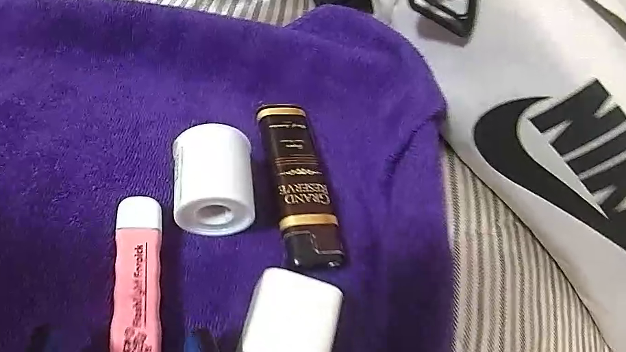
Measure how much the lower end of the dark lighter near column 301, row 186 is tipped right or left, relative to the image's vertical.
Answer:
Right by 12°.
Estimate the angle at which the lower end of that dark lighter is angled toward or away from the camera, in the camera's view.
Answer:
Toward the camera by 34°.
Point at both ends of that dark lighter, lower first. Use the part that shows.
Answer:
column 317, row 271 and column 280, row 101
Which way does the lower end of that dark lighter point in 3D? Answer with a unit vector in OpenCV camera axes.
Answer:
(0.20, 0.81, -0.55)
